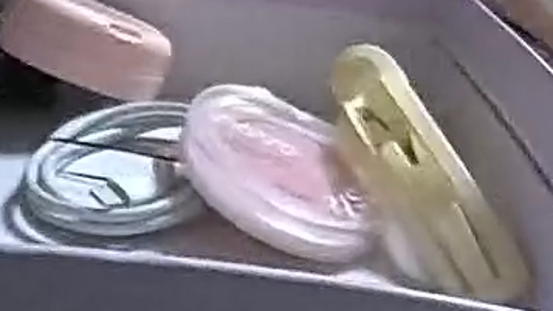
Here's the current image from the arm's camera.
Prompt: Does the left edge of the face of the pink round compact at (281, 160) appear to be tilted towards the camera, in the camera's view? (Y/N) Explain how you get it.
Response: Normal (right, down, forward): (0.33, -0.76, -0.56)
Result: Y

